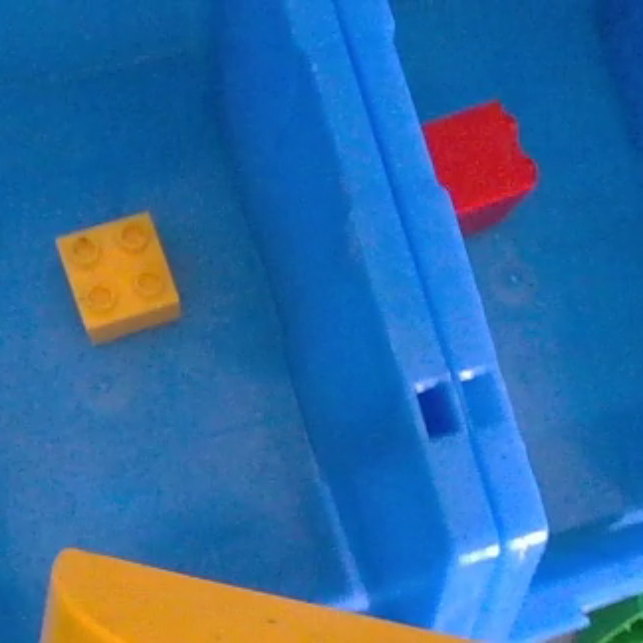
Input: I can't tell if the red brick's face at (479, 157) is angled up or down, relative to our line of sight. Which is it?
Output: up
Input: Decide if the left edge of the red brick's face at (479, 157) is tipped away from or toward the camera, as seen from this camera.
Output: toward
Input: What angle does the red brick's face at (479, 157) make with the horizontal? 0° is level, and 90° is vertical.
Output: 1 degree
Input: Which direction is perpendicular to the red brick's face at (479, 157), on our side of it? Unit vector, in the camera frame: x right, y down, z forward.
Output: (0.18, -0.26, -0.95)
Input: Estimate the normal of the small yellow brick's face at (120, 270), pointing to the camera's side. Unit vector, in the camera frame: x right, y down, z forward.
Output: (0.16, -0.19, -0.97)
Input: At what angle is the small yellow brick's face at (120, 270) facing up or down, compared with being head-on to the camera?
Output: 14 degrees up
